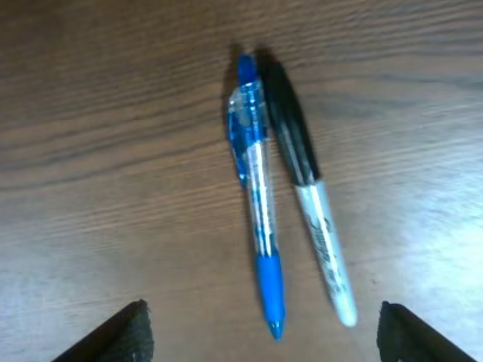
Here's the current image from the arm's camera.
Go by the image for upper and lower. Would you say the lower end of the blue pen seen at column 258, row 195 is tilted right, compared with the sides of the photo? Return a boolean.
true

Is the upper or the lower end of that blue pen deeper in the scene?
lower

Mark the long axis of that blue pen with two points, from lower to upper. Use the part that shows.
column 279, row 339 and column 238, row 55

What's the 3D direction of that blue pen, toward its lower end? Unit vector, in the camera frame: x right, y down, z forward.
x=0.15, y=0.92, z=0.37

